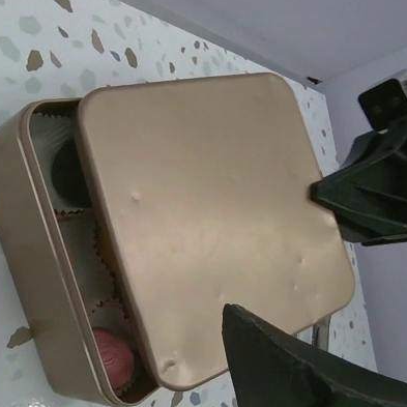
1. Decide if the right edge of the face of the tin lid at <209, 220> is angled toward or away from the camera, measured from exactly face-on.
away from the camera
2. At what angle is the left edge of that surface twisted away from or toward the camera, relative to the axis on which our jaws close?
26° toward the camera
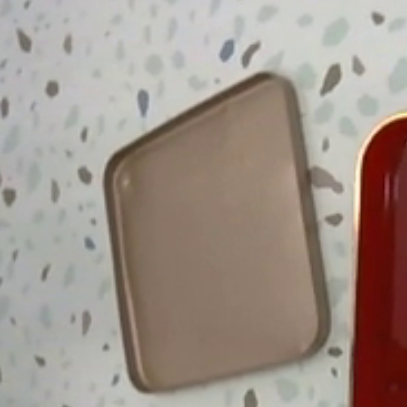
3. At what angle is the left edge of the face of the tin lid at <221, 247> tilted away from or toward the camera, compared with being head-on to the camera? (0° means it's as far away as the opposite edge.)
45° away from the camera
